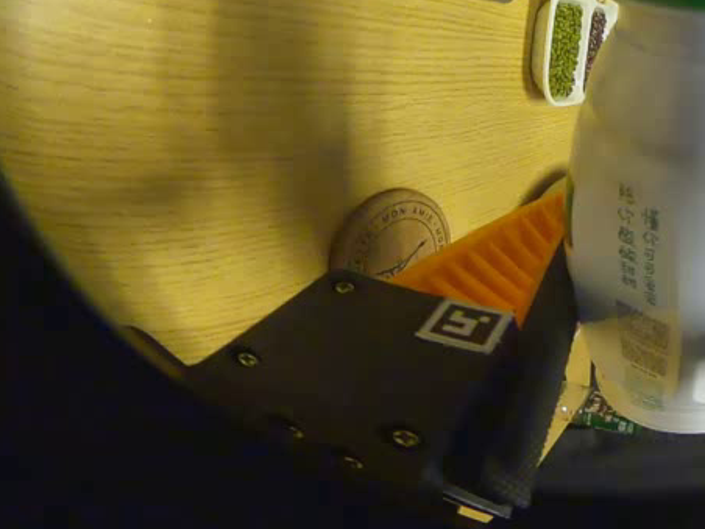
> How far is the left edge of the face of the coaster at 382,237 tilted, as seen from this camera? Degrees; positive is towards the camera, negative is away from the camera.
44
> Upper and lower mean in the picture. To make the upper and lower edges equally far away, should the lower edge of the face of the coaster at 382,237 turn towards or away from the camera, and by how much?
0°
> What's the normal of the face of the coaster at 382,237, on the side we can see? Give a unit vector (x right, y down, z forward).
x=0.65, y=0.05, z=-0.76
